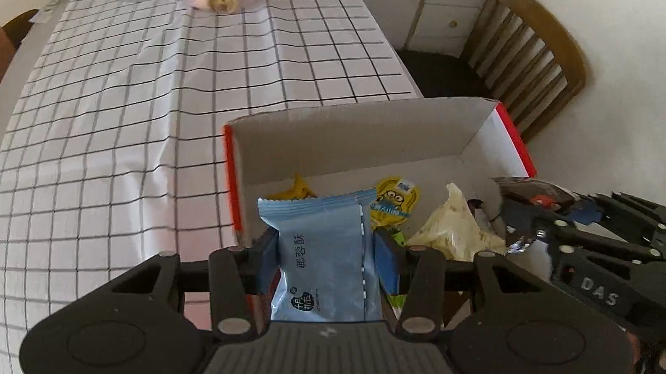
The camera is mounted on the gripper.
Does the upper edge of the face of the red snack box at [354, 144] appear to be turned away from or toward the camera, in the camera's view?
Toward.
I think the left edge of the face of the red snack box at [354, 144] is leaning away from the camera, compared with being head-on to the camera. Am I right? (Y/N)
N
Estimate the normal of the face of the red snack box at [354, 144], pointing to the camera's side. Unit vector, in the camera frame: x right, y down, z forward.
[0.24, 0.86, -0.45]
